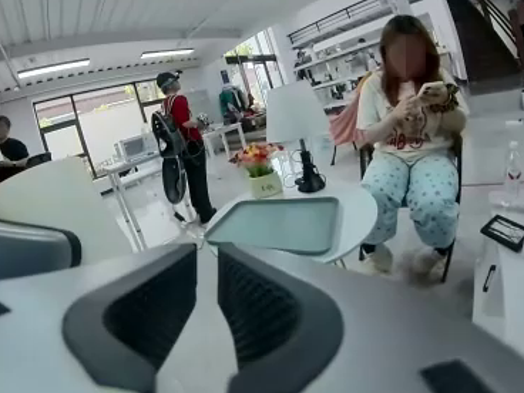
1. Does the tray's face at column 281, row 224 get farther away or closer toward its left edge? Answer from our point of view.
farther away
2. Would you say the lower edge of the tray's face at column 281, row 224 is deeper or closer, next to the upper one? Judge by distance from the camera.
closer
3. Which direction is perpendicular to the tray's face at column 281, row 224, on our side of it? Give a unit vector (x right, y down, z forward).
[-0.22, -0.89, -0.40]
